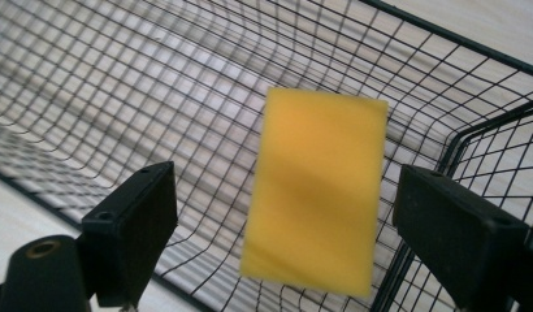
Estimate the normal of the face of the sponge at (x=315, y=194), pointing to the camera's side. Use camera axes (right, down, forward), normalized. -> [-0.02, -0.24, -0.97]
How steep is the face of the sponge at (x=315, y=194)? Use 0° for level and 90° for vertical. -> 4°
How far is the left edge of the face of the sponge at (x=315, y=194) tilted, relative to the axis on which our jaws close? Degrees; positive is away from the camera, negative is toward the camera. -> 4
